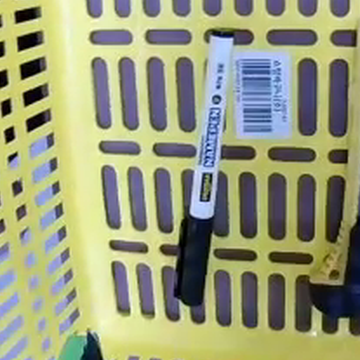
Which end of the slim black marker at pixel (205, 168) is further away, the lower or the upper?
Lower
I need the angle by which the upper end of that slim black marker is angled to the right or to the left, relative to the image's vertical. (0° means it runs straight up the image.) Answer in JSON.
{"direction": "right", "degrees": 8}
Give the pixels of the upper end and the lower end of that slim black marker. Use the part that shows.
(225, 31) and (187, 305)
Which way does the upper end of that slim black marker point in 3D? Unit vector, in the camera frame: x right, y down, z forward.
[0.11, -0.92, -0.39]
